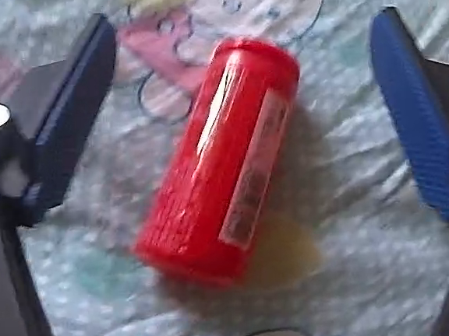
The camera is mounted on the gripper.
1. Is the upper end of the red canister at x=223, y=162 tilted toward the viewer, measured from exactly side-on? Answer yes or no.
no
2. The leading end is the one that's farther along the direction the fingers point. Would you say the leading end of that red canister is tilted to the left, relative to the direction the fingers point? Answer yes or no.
no
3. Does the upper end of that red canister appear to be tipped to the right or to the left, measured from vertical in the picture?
right
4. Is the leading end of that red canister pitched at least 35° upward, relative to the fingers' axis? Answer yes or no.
no
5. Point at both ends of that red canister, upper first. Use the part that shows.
x=259, y=39 and x=184, y=282
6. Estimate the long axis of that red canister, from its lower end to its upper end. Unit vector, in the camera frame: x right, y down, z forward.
x=0.26, y=-0.90, z=0.34
